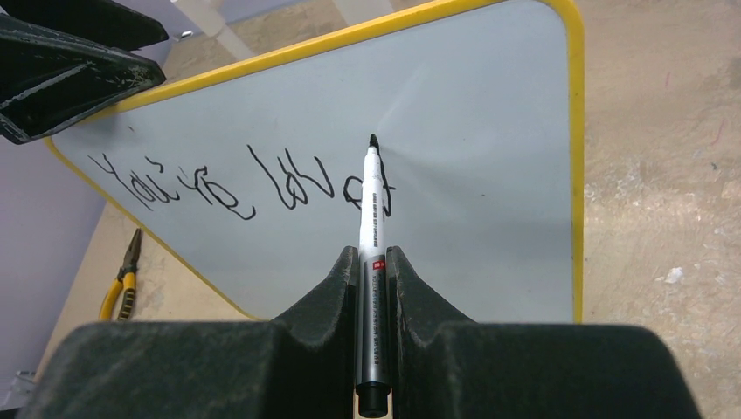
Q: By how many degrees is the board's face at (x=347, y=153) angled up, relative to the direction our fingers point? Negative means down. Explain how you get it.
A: Normal (right, down, forward): [-0.24, 0.73, -0.64]
Fingers: [0.01, -0.72, 0.70]
Result: -3
